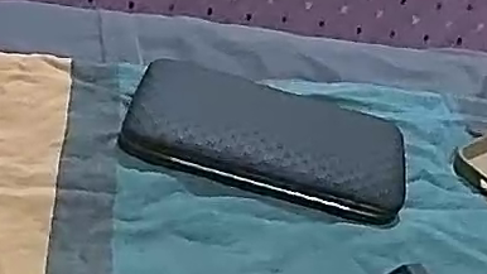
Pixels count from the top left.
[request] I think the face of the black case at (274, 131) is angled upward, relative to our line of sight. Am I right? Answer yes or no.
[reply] Yes.
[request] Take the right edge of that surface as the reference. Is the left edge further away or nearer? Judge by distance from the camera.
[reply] Nearer.
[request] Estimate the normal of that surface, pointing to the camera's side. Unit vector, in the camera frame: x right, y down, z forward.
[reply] [0.25, -0.74, -0.62]
